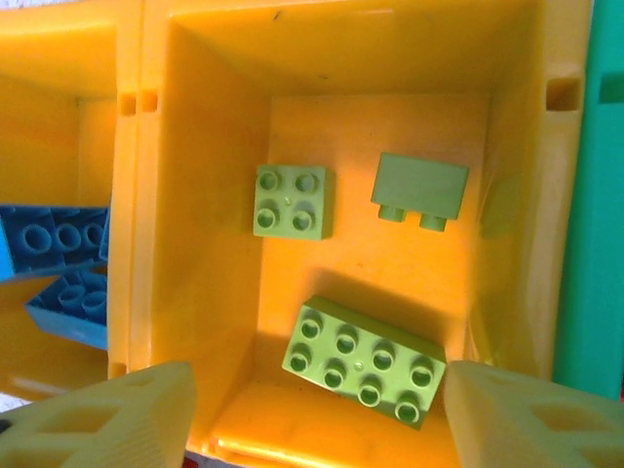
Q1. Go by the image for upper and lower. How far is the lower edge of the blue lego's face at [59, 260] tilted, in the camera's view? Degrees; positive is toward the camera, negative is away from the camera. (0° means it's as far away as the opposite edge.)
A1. 2

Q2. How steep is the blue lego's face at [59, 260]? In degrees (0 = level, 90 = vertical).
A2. 83 deg

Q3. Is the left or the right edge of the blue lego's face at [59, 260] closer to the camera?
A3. the left edge

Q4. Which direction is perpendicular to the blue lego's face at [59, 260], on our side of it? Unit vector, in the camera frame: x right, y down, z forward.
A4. [0.91, -0.07, -0.40]

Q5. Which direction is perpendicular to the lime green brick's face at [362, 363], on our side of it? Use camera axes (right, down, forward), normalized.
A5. [-0.28, 0.02, -0.96]

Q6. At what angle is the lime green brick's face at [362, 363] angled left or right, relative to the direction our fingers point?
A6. 17 deg left

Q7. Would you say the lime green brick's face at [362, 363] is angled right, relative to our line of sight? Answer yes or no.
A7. no

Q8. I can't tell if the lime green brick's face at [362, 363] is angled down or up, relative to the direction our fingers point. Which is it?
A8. up

